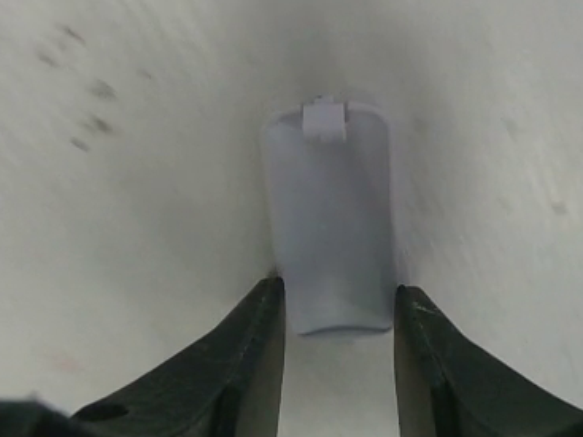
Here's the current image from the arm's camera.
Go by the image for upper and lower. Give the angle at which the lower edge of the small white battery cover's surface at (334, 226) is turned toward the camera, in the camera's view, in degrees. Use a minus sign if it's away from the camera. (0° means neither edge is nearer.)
-32
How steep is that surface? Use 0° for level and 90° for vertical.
1°.
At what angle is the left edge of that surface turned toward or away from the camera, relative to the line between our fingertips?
4° toward the camera.
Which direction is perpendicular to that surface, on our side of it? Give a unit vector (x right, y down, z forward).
(-0.01, 0.52, -0.86)
